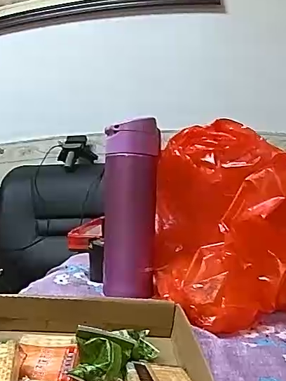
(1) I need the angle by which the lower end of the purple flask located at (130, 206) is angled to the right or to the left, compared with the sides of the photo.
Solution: left by 2 degrees
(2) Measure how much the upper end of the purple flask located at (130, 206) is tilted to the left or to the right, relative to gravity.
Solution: right by 5 degrees
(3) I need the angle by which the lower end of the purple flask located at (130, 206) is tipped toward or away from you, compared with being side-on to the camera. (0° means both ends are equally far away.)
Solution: 0 degrees
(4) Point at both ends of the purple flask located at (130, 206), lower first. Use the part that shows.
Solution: (125, 297) and (133, 116)
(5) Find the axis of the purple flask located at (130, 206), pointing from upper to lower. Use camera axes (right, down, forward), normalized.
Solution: [-0.05, 1.00, -0.03]
